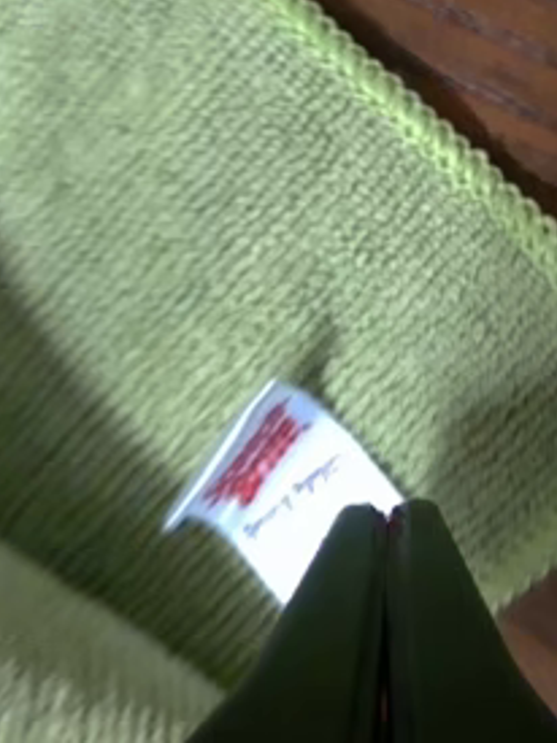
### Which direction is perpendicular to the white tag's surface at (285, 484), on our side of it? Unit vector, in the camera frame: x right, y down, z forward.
x=-0.27, y=0.15, z=-0.95

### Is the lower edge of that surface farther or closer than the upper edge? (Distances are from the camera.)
farther

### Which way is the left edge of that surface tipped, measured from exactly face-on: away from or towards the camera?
away

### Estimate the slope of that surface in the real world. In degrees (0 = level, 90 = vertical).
3 degrees

